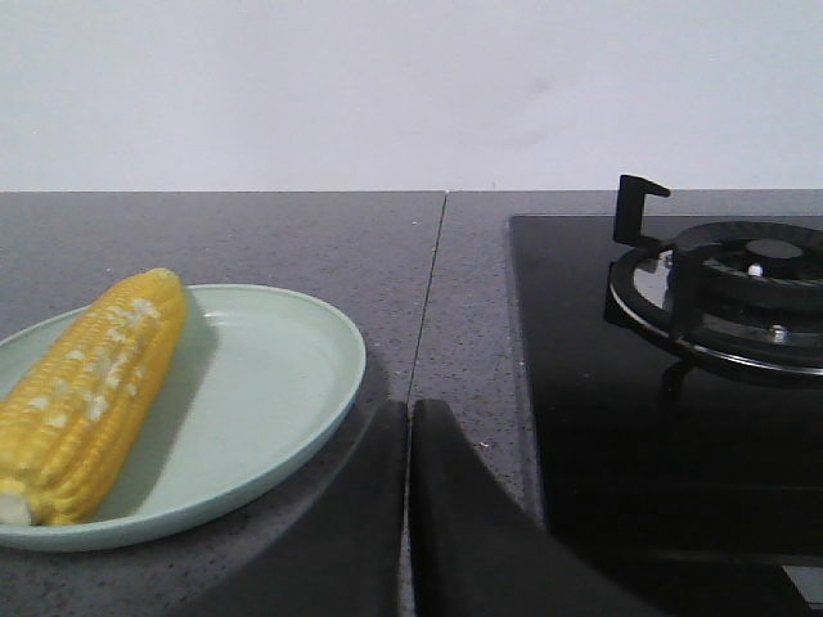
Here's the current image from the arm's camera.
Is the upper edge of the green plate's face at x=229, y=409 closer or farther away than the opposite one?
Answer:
Farther away
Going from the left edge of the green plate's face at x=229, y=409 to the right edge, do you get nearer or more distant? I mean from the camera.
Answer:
Nearer
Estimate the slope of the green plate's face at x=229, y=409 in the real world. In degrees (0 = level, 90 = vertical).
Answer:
6 degrees
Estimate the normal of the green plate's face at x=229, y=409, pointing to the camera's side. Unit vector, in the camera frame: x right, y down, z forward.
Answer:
[-0.07, -0.85, -0.52]
